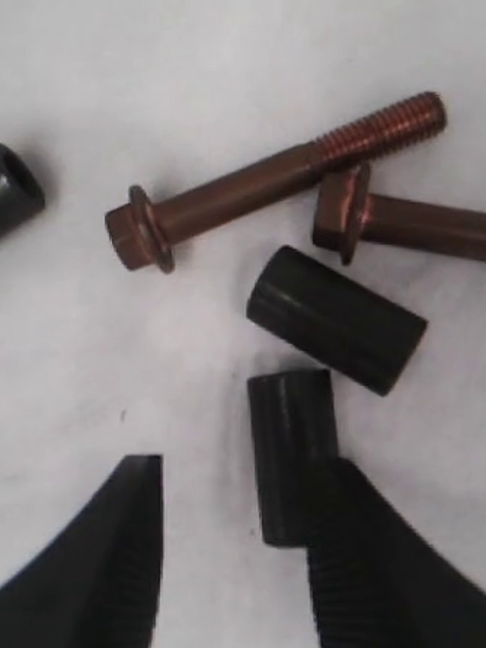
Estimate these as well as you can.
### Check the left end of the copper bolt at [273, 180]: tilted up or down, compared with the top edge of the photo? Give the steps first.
Ends: left [114, 248]; right [443, 106]
Result: Down

